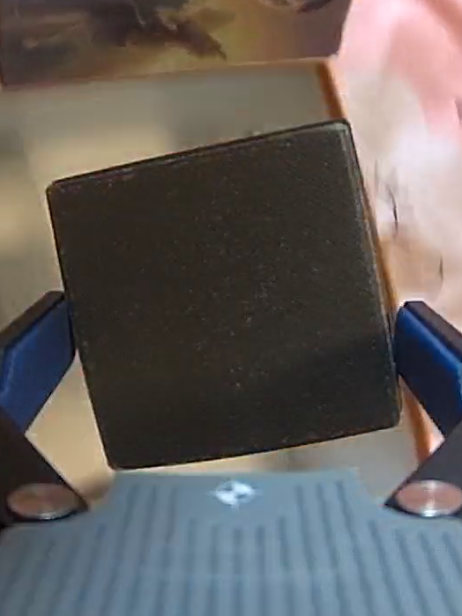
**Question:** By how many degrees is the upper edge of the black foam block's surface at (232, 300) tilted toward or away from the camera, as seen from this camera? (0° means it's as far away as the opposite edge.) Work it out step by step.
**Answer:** Normal (right, down, forward): [0.00, 0.13, -0.99]
Result: toward by 7°

